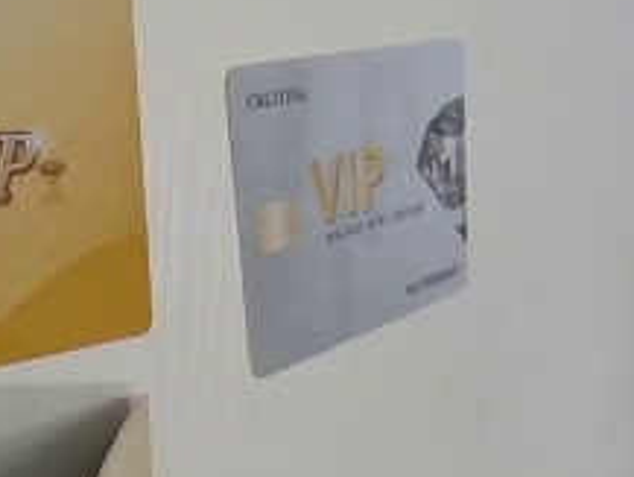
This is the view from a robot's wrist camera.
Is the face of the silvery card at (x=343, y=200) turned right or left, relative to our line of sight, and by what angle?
right by 58 degrees
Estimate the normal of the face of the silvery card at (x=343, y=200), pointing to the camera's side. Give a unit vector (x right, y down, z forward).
x=0.83, y=-0.01, z=-0.55
